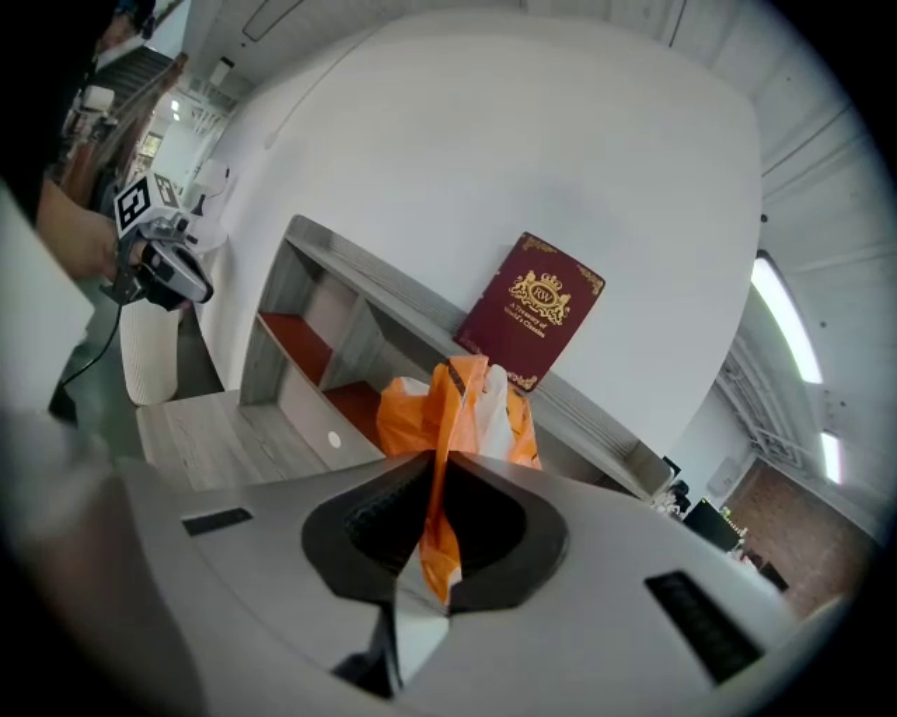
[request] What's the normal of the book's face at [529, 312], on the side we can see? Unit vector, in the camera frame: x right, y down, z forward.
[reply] [-0.29, 0.07, -0.95]
